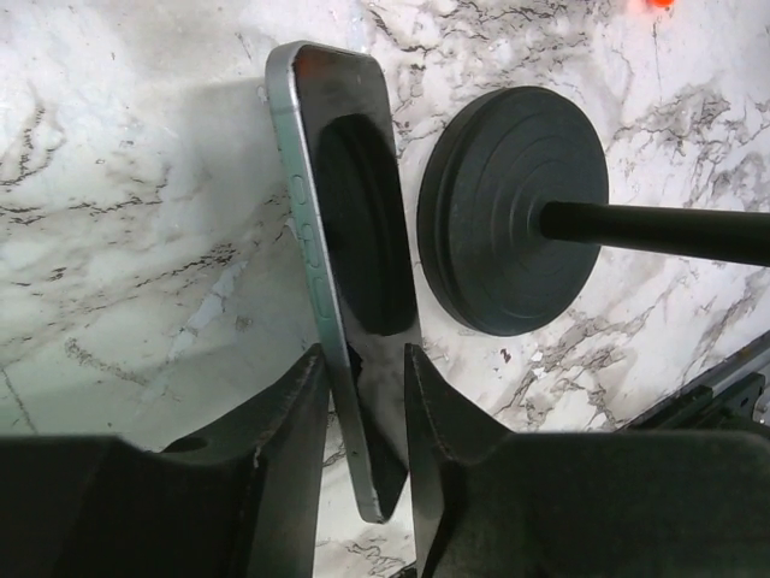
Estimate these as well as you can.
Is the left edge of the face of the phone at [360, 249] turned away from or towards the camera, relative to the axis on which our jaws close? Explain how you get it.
Normal (right, down, forward): [0.91, -0.02, -0.41]
Line between the fingertips: [1.00, 0.00, -0.01]
Result: Towards.
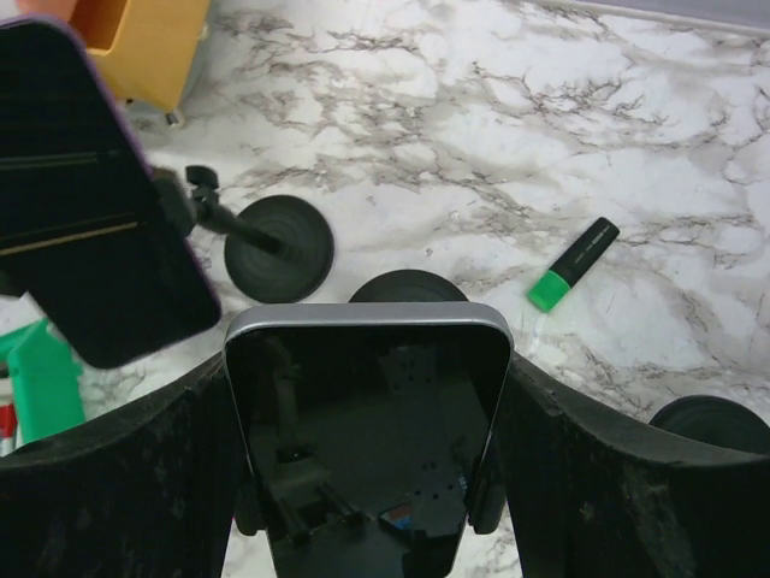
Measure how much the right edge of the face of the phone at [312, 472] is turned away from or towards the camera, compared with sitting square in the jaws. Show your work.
Normal (right, down, forward): [0.03, 0.51, -0.86]
Line between the fingertips: [1.00, -0.02, -0.02]
Result: Away by 2°.
